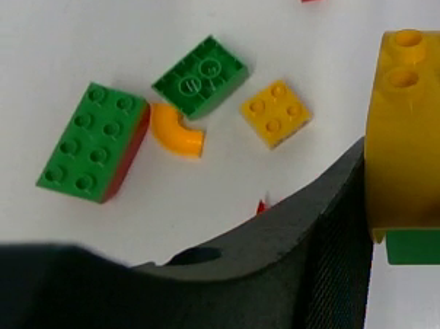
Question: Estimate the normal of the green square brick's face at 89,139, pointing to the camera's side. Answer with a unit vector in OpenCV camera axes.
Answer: x=-0.08, y=-0.17, z=-0.98

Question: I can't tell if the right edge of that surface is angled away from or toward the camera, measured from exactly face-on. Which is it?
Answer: Toward the camera.

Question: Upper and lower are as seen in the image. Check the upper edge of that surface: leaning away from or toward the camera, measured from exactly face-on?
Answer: Away from the camera.

